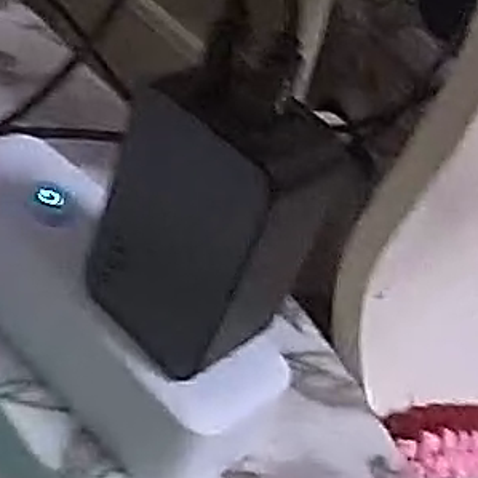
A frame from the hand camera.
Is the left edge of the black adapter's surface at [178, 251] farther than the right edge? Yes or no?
Yes.
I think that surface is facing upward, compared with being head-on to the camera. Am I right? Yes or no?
No.
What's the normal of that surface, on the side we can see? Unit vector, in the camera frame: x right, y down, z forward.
[-0.53, 0.32, -0.78]
